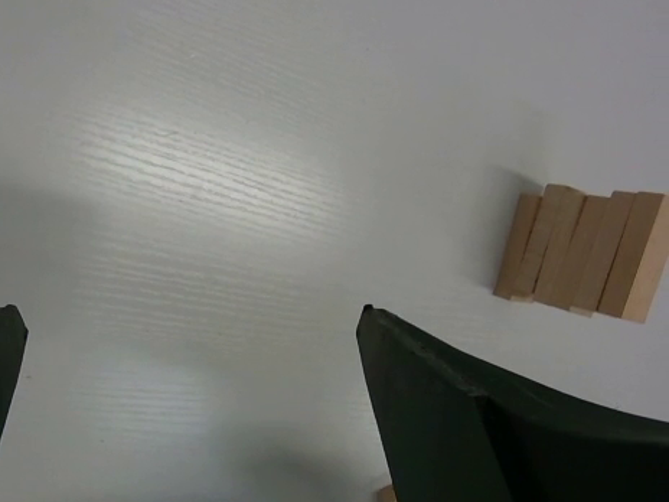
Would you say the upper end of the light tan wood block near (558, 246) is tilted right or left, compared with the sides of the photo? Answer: Right.
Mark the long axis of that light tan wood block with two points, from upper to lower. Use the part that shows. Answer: (575, 188) and (540, 302)
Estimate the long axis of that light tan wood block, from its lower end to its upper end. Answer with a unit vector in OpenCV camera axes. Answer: [0.24, -0.97, -0.08]
